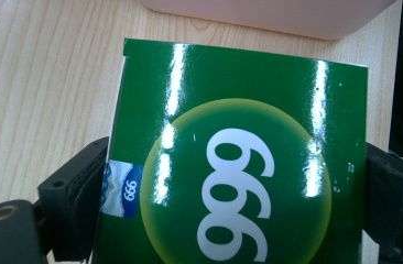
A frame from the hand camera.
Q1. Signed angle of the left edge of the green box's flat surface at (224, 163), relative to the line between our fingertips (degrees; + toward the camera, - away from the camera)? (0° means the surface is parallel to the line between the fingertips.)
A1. -1

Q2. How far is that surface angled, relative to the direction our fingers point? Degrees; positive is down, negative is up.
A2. -22

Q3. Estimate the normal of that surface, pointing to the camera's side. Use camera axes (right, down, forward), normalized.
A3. [-0.01, -0.08, -1.00]

